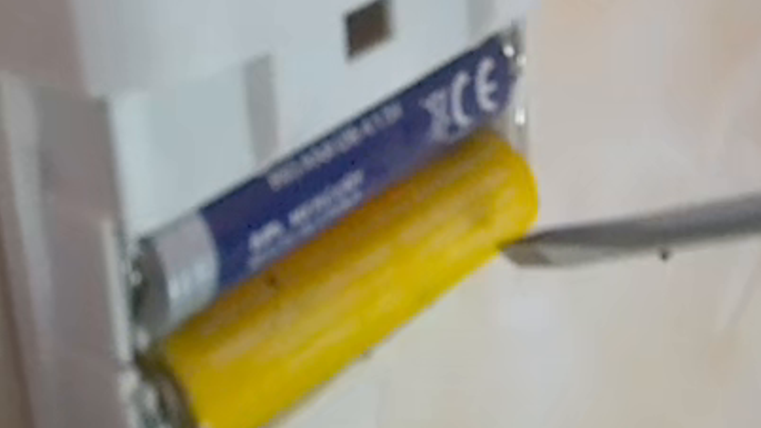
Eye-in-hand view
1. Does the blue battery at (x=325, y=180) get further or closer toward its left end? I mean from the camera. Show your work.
Ends: left (x=122, y=308); right (x=527, y=52)
Axis, right to left (right, down, forward): x=-0.68, y=0.43, z=-0.59
Result: Closer.
